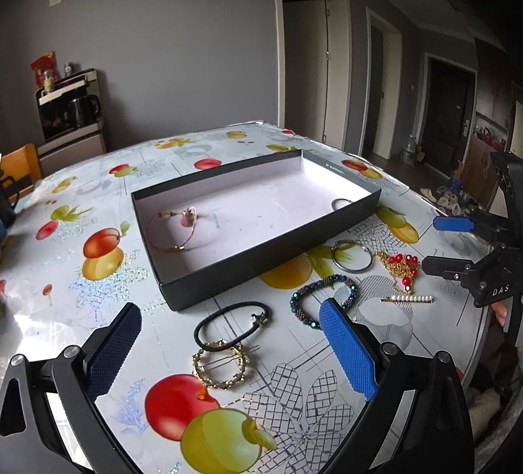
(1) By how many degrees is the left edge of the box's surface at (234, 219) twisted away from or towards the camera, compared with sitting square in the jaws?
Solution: Away from the camera by 3°
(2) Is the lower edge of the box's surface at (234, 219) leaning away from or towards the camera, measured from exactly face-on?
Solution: Towards the camera
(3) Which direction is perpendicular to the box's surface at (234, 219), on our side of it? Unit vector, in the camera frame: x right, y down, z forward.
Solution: [0.05, -0.75, -0.66]
